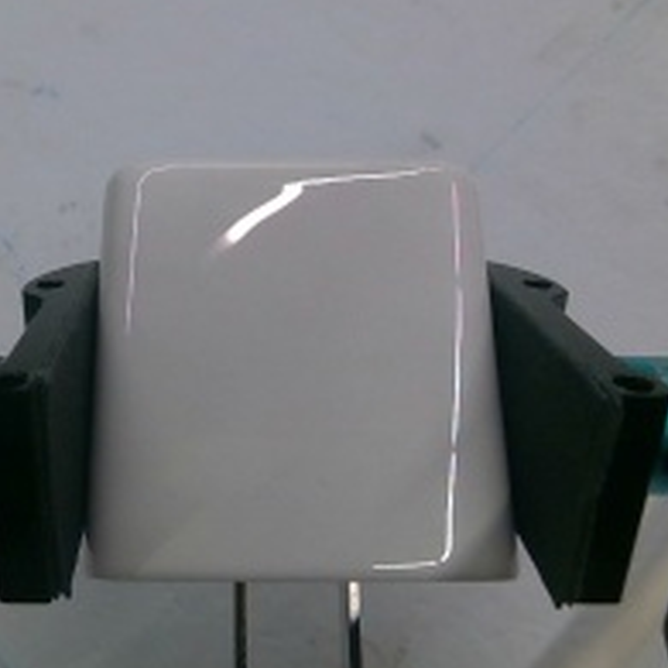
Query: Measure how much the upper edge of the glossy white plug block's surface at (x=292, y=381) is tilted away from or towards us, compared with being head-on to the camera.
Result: 8 degrees away from us
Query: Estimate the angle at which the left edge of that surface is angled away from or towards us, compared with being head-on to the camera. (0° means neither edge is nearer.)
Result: 4 degrees towards us
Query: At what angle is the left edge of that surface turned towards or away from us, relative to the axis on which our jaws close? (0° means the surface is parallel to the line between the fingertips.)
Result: 2 degrees away from us
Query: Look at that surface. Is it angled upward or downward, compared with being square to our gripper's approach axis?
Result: Upward
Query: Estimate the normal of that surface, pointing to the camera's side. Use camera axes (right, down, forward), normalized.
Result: (0.12, -0.20, -0.97)
